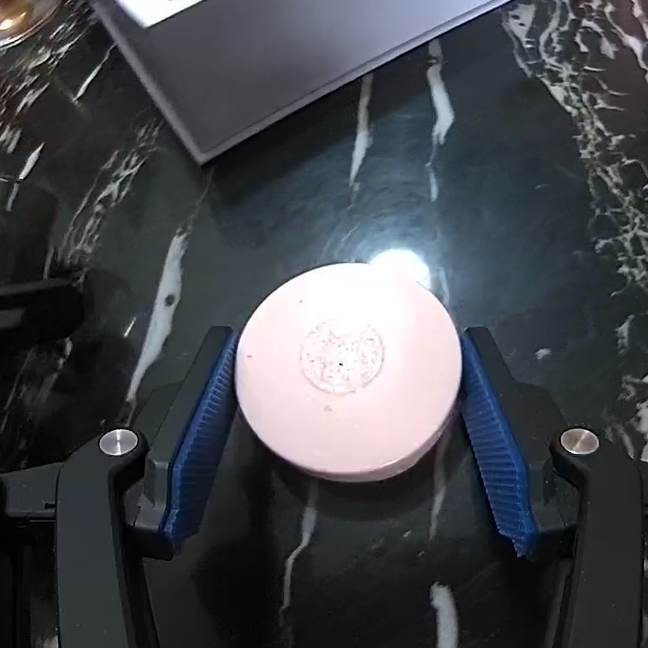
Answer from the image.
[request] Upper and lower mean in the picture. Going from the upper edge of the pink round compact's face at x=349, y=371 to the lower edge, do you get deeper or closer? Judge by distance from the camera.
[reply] closer
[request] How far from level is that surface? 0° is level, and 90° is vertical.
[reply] 4 degrees
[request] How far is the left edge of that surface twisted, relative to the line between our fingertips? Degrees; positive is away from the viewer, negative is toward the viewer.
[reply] 7
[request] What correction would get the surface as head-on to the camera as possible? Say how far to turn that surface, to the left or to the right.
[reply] turn it to the right by 7 degrees
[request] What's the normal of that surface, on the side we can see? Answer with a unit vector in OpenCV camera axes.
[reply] [-0.16, -0.40, -0.90]
